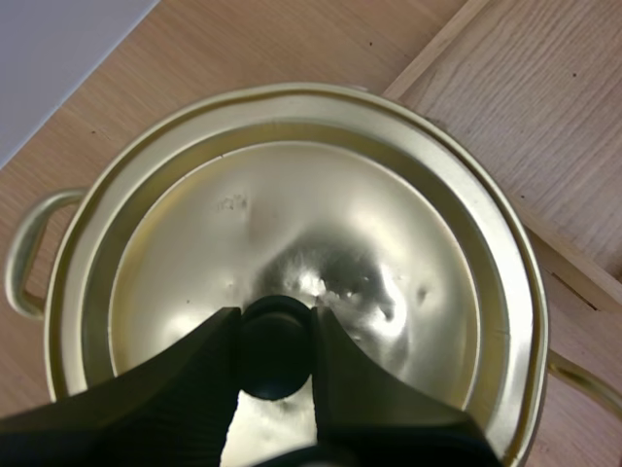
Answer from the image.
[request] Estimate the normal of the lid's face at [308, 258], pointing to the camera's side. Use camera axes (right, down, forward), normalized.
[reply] (-0.09, -0.02, -1.00)
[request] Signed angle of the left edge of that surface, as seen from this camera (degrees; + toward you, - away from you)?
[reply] -5
